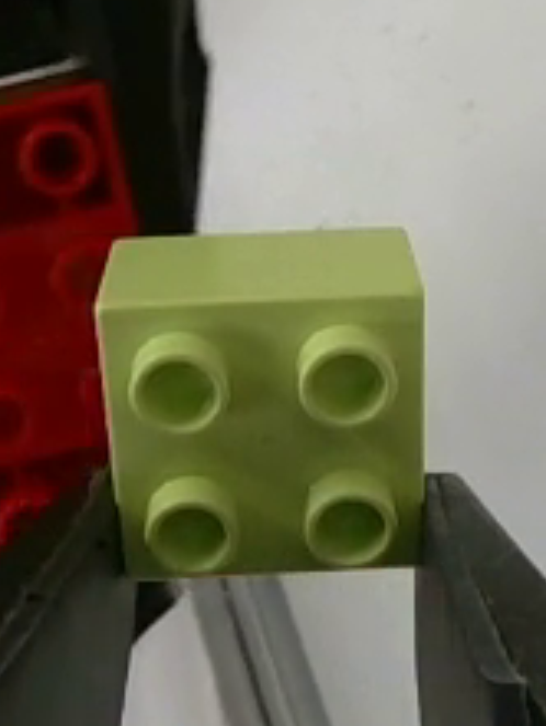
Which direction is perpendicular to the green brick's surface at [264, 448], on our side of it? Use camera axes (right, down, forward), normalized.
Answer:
[-0.03, 0.39, -0.92]
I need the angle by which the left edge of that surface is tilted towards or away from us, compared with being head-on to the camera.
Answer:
2 degrees away
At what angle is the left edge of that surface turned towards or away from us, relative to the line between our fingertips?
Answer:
1 degree towards
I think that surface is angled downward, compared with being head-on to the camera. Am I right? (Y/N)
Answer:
Y
